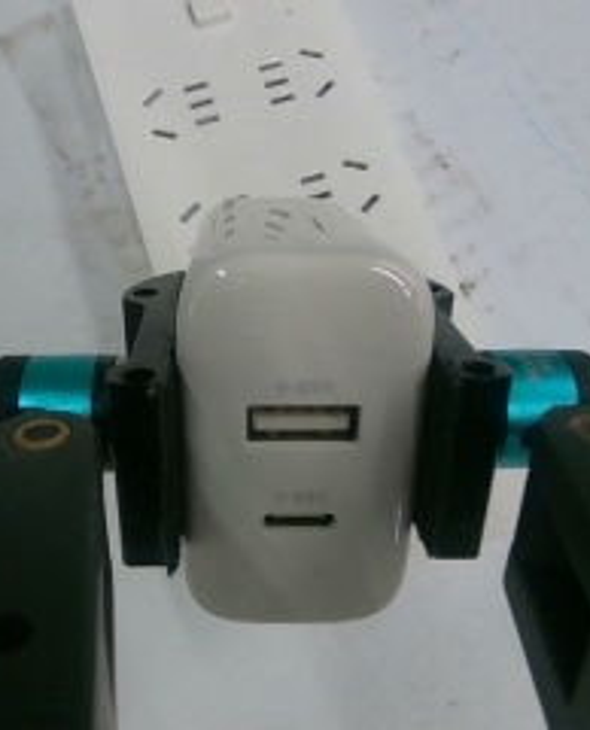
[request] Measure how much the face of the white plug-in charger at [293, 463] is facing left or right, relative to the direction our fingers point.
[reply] left by 1 deg
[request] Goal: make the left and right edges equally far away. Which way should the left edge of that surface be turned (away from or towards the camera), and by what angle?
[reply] turn it away from the camera by 5 deg
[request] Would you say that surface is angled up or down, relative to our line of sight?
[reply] down
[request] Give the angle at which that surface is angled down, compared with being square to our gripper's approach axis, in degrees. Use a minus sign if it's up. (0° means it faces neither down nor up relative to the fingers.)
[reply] 4
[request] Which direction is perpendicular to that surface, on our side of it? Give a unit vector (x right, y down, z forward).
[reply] [0.08, 0.37, -0.93]
